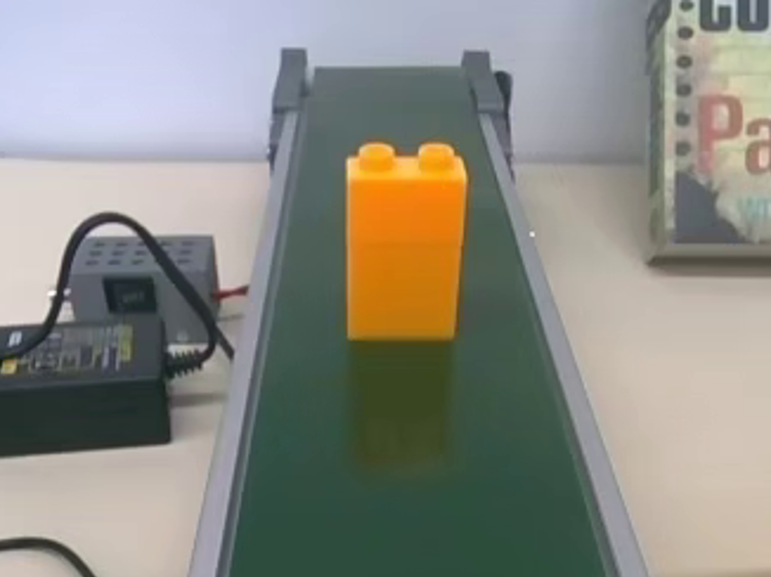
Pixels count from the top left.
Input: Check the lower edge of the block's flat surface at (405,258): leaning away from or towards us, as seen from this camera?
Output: away
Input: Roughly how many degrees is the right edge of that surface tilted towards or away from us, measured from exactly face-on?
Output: away by 2°
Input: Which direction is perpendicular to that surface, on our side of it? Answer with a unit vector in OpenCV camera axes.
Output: x=0.01, y=0.44, z=-0.90
